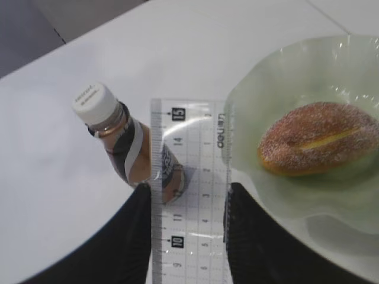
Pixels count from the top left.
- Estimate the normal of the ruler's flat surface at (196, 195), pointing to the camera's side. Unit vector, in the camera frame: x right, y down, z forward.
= x=-0.11, y=0.23, z=-0.97
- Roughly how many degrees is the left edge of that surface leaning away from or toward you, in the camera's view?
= Away from me by 6°
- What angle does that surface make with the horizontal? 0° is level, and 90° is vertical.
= 46°
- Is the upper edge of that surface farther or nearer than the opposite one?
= Nearer
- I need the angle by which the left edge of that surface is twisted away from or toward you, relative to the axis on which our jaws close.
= Away from me by 8°
